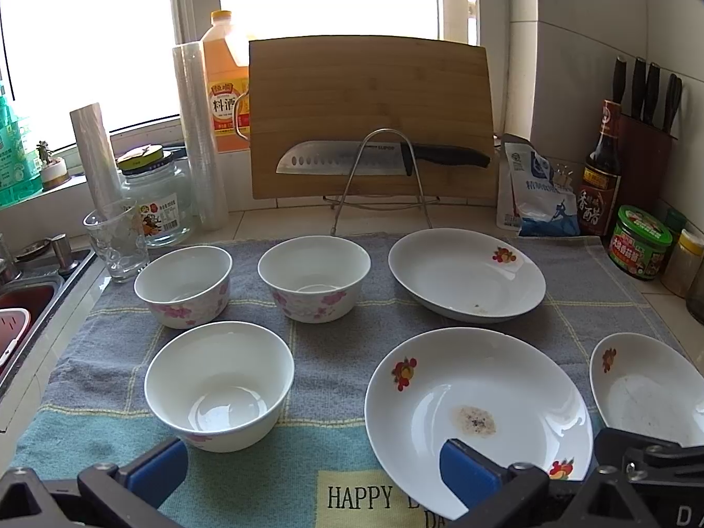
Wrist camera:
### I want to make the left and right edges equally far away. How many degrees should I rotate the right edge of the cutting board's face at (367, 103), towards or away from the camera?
turn it 6° towards the camera

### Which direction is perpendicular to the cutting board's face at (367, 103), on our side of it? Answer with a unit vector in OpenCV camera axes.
[0.05, 0.14, -0.99]

